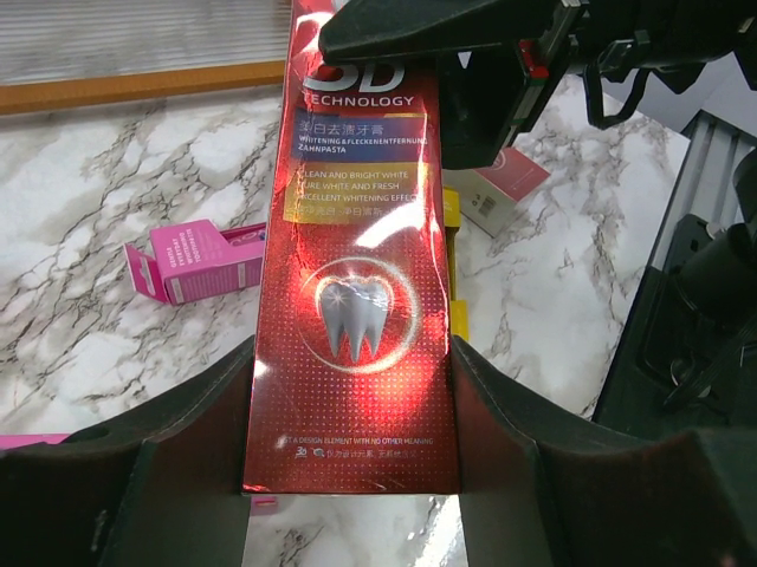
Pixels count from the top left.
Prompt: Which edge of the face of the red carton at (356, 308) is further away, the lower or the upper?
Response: upper

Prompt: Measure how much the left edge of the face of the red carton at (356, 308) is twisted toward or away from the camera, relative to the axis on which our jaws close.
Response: 5 degrees toward

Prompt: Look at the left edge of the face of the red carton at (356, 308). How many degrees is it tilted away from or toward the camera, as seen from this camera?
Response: 2 degrees toward

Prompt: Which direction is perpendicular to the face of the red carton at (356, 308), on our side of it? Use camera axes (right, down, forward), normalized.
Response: (0.08, -0.40, -0.91)

